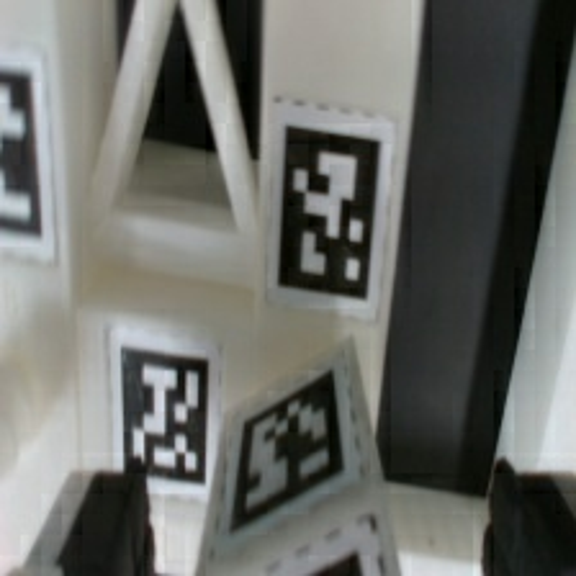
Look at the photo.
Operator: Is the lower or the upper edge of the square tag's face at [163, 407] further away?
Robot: Lower
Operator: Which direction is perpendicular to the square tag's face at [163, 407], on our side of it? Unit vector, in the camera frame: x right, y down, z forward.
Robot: (-0.04, 0.38, -0.92)
